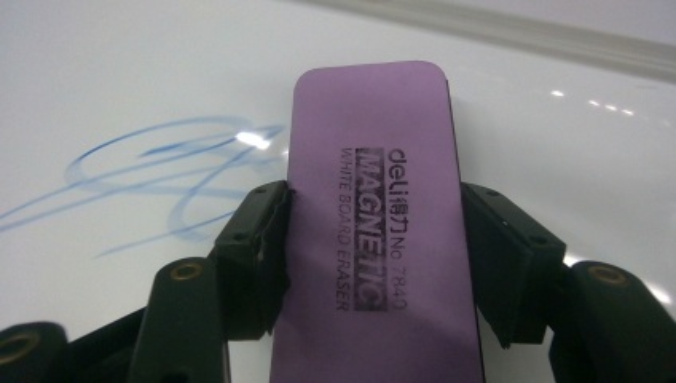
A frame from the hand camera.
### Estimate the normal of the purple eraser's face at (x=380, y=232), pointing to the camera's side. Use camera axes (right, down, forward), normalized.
(-0.11, -0.32, -0.94)

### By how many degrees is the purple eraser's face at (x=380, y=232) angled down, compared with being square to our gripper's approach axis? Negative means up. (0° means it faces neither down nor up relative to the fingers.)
-37

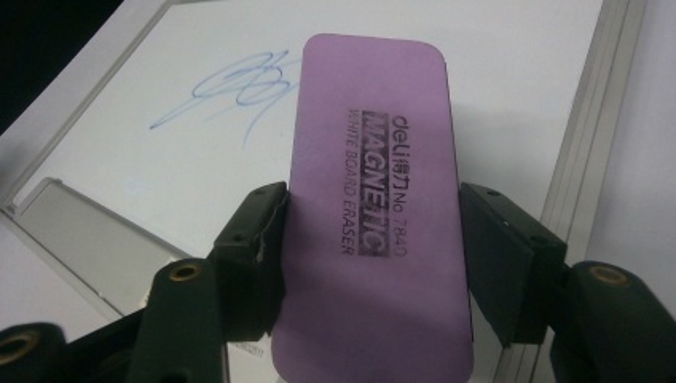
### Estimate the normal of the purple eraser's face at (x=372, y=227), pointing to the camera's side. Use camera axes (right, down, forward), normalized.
(0.00, -0.34, -0.94)

